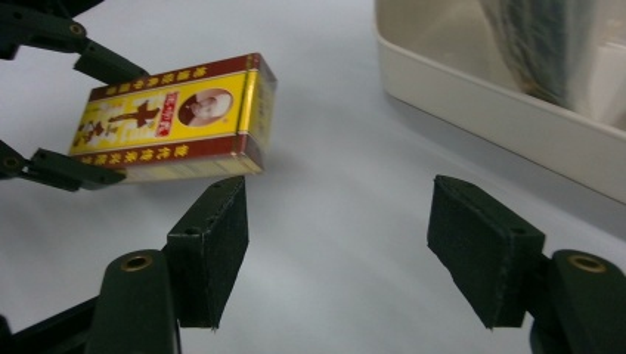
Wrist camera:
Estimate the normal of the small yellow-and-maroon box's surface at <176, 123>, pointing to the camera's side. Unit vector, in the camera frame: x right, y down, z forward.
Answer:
(-0.31, -0.35, -0.89)
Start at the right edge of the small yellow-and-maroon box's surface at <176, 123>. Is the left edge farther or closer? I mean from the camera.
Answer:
farther
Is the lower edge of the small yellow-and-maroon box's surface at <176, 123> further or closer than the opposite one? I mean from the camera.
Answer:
closer
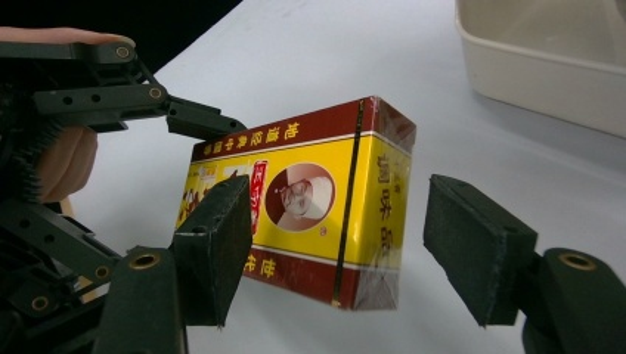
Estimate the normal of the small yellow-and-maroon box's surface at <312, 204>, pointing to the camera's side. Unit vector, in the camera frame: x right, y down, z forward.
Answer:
(-0.70, -0.24, -0.67)
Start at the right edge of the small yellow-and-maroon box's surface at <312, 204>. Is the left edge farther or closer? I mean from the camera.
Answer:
farther
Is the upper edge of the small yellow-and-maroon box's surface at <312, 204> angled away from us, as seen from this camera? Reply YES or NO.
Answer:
YES
